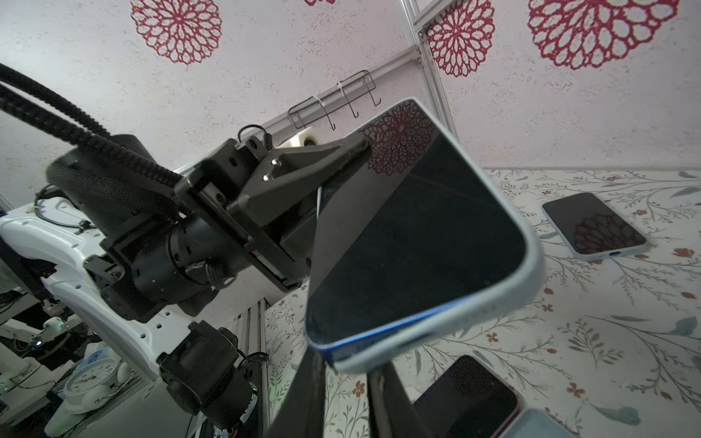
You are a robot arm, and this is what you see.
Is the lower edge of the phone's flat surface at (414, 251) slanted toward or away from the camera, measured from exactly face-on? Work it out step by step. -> Normal (right, down, forward): (-0.54, -0.67, -0.52)
Result: Toward.
